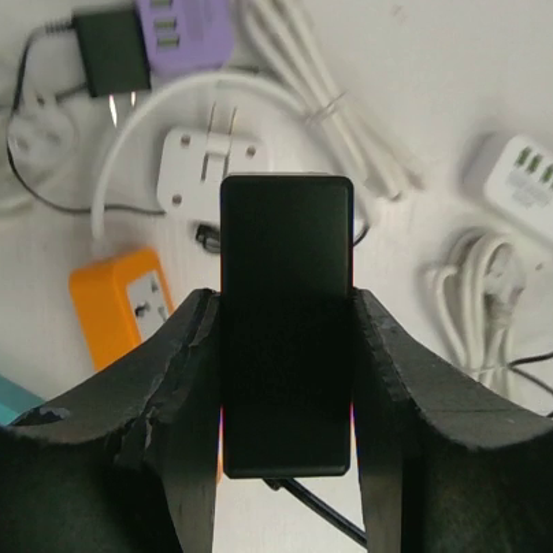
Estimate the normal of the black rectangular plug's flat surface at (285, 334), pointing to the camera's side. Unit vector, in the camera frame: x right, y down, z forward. x=-0.02, y=0.16, z=-0.99
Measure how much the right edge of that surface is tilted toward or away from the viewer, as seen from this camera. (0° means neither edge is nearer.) 0°
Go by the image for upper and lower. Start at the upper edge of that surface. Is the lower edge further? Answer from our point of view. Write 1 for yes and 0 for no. 1
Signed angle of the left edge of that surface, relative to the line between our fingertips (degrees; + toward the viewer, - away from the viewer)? 2
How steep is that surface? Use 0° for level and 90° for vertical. 12°
